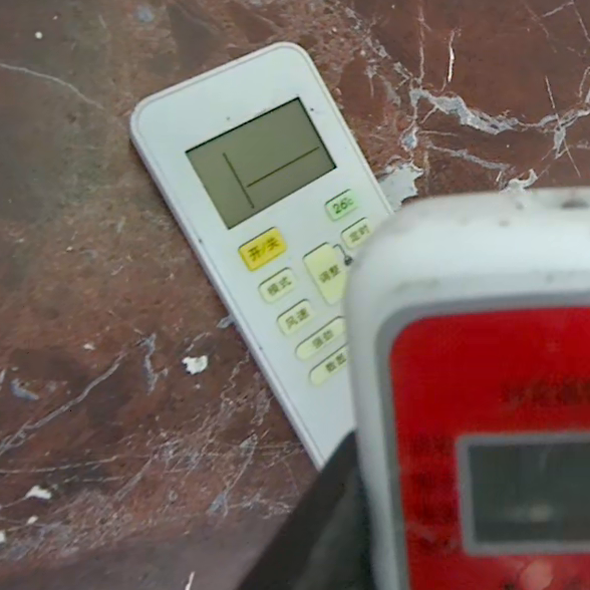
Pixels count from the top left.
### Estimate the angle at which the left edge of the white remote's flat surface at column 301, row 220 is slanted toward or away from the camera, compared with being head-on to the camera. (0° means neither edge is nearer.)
13° toward the camera

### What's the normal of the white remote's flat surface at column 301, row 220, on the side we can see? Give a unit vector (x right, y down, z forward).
(0.21, -0.02, -0.98)

